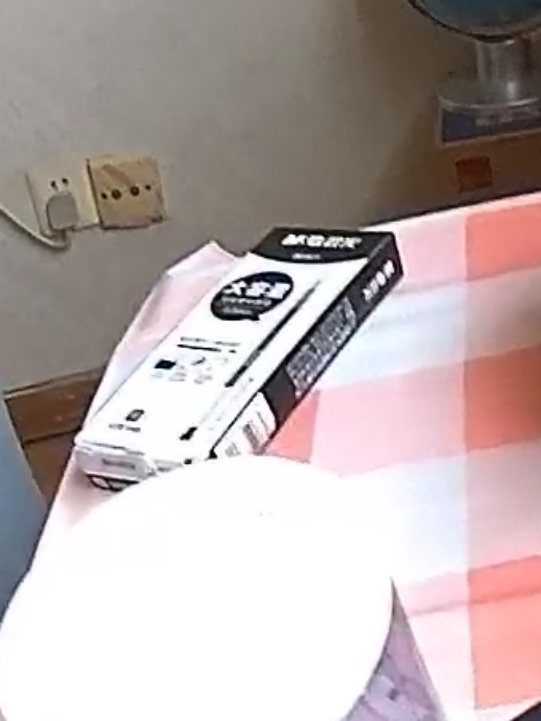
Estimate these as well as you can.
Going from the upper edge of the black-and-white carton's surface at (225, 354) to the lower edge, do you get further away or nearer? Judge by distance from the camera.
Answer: nearer
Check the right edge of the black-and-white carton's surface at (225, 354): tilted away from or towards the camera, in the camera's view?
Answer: towards
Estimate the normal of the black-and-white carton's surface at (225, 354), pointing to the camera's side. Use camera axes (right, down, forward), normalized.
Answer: (-0.26, -0.82, -0.50)
